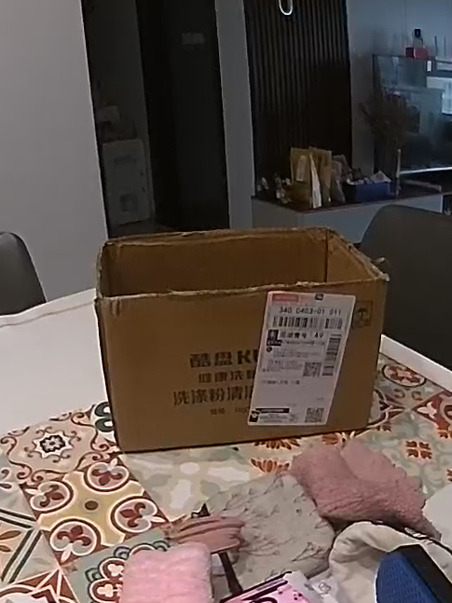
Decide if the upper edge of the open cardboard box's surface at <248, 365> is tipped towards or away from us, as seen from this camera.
Towards us.
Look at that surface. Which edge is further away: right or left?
The right edge.
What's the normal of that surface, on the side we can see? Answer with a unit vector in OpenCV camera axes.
x=0.16, y=0.42, z=-0.89
